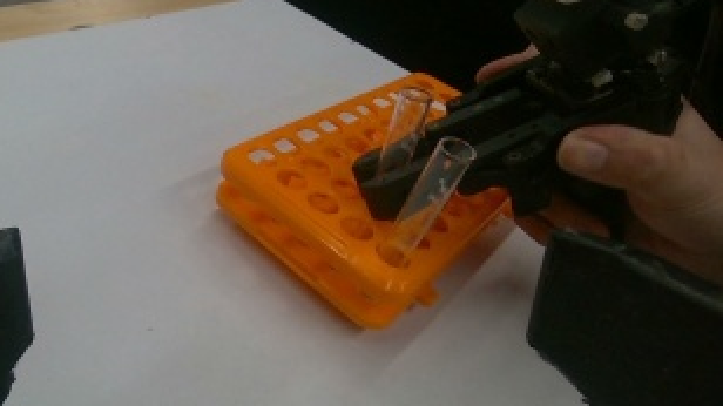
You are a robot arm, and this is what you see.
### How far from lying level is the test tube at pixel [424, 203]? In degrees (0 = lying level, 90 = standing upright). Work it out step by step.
Ends: lower [388, 262]; upper [463, 140]
Axis, upper to lower (right, down, forward): (-0.32, 0.69, 0.65)
Up: (0.37, -0.74, -0.57)
Result: 84°.

